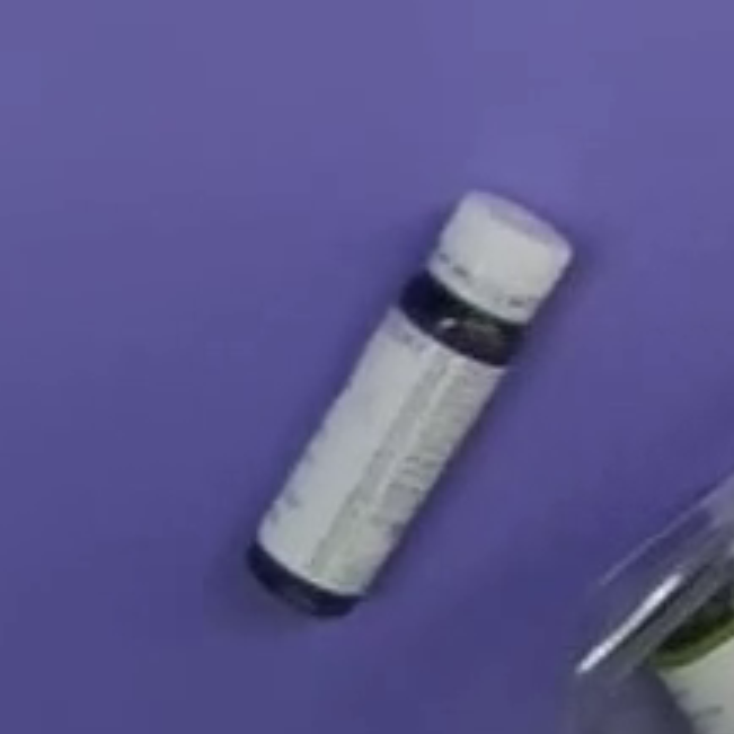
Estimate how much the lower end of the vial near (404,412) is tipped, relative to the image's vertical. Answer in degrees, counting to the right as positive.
-31
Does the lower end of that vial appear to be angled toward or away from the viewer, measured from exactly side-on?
Away from the viewer
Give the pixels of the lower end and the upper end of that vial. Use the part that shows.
(290,604) and (525,209)
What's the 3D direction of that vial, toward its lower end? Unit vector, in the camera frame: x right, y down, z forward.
[-0.48, 0.84, 0.24]
